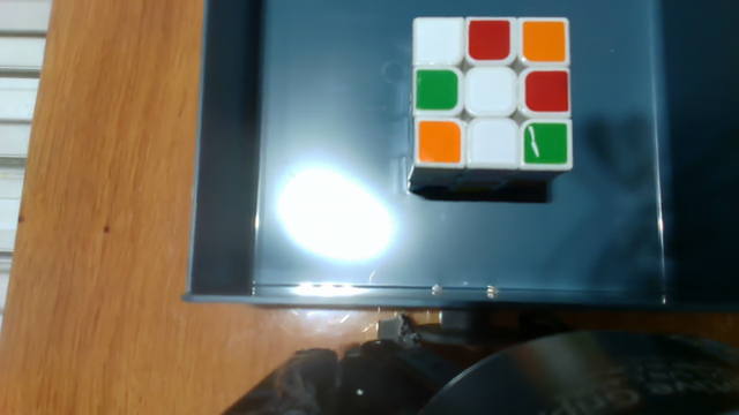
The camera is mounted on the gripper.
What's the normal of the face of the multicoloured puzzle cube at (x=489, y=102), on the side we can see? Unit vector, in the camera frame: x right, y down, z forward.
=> [-0.04, -0.11, -0.99]
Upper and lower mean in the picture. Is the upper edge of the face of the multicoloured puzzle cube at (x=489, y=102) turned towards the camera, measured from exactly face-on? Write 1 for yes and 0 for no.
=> 0
